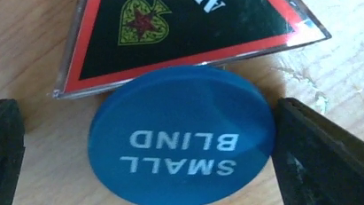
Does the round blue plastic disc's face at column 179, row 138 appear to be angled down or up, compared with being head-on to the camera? down
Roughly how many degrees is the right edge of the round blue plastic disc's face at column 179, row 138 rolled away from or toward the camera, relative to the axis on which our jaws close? away from the camera by 2°
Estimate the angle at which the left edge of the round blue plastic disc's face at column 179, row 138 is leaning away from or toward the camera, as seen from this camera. toward the camera by 9°
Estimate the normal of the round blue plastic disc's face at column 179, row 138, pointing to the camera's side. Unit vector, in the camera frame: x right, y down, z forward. x=0.13, y=0.62, z=-0.77
